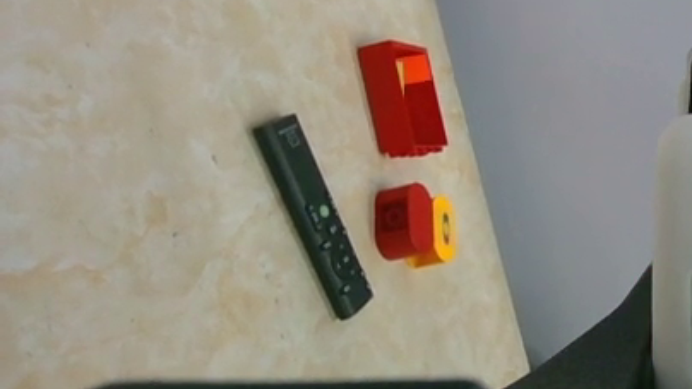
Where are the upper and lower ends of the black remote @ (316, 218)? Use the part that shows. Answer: (272, 120) and (359, 313)
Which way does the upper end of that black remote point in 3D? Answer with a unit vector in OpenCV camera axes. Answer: [-0.36, -0.91, -0.20]
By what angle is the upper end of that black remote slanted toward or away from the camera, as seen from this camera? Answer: Toward by 13°
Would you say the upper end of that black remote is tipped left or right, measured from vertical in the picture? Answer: Left
